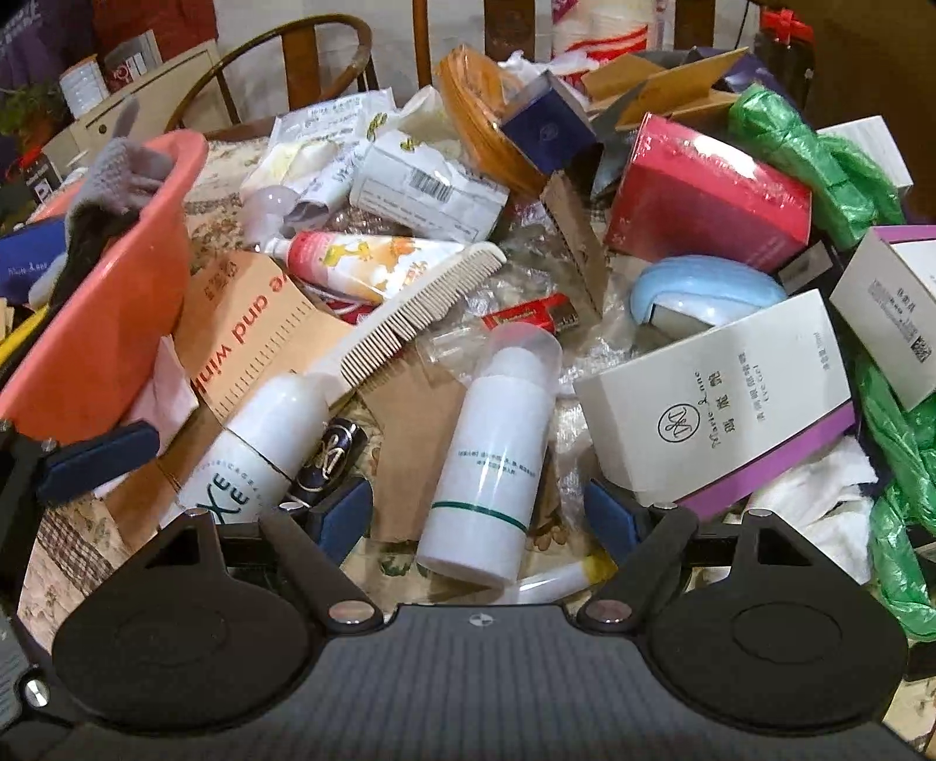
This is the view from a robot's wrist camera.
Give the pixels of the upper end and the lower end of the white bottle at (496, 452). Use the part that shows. (528, 324) and (461, 579)
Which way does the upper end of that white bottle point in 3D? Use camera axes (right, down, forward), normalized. (0.26, -0.78, 0.57)
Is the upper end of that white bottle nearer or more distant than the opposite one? more distant
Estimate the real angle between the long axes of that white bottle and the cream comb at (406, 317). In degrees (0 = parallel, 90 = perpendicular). 39 deg
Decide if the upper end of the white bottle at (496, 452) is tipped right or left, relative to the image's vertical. right
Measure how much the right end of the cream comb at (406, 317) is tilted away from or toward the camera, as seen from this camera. 7 deg away
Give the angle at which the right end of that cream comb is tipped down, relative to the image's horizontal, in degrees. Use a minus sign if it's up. -39
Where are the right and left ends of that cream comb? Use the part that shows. (497, 245) and (317, 391)
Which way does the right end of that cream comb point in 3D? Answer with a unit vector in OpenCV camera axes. (0.75, -0.64, 0.13)
